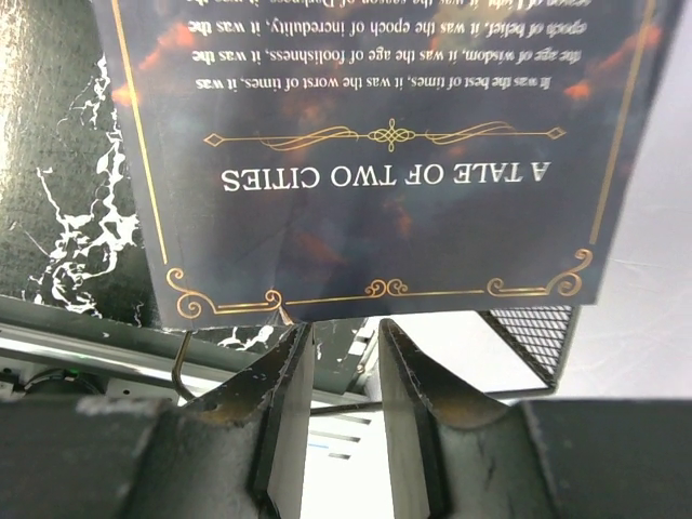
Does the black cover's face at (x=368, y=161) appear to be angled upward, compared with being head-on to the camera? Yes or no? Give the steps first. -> Normal (right, down, forward): (0.09, 0.38, -0.92)
Result: no
